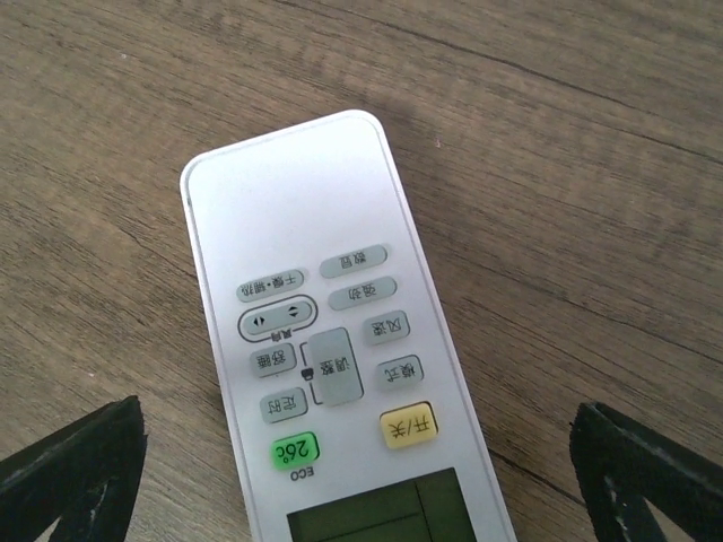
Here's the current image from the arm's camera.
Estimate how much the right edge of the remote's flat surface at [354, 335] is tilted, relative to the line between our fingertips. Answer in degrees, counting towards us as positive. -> 3
